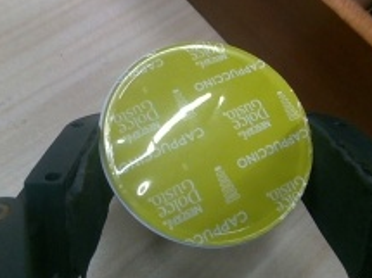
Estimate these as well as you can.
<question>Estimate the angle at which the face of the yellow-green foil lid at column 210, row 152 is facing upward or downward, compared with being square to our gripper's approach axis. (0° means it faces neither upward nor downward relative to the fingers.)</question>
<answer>Upward by 34°.</answer>
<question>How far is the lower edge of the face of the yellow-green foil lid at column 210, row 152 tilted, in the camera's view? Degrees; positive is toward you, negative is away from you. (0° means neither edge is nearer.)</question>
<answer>11</answer>
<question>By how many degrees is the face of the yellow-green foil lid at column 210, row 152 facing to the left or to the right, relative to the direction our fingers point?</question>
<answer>To the right by 3°.</answer>
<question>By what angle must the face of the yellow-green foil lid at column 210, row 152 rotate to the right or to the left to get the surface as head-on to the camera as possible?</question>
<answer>Turn it to the left by 9°.</answer>
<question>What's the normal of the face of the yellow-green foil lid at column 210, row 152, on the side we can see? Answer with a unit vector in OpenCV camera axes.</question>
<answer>(0.09, -0.22, -0.97)</answer>
